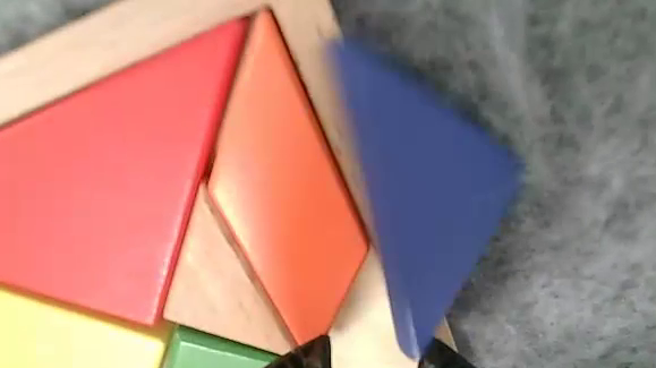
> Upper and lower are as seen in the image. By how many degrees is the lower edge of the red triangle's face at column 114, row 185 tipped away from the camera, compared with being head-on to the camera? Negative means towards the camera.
23
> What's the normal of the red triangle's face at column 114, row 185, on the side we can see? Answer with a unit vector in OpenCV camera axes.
[-0.03, 0.34, -0.94]
